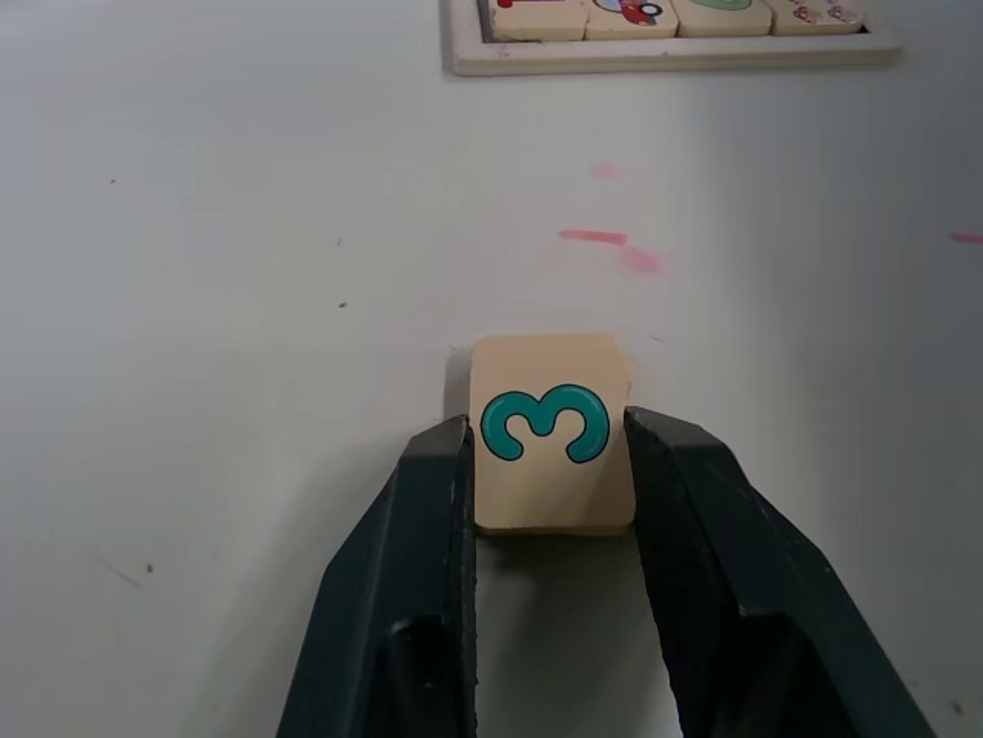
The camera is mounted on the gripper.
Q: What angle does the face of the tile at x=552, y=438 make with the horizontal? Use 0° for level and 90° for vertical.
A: 8°.
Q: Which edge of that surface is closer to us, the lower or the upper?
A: Lower.
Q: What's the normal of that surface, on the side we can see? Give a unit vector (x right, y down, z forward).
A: (-0.02, -0.43, -0.90)
